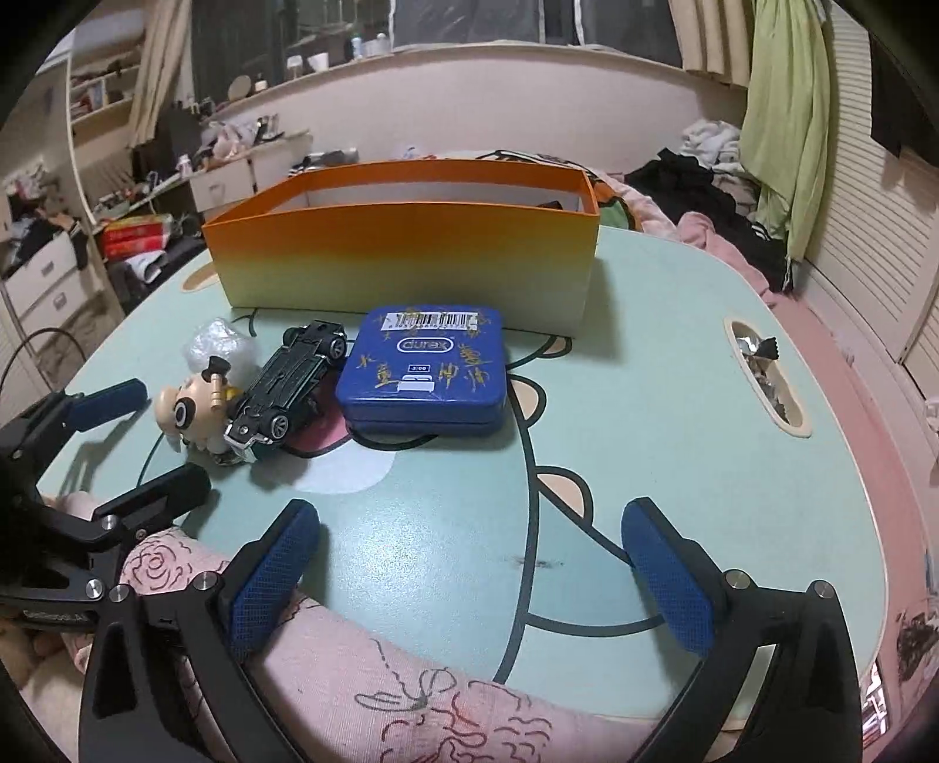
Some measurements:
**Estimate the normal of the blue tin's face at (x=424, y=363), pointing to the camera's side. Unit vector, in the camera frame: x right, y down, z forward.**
(0.05, -0.69, -0.72)

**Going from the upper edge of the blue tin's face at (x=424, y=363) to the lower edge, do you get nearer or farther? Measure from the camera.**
nearer

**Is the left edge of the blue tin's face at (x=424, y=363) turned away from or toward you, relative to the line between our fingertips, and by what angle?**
toward by 2°

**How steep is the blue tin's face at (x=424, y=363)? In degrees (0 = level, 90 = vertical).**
5°

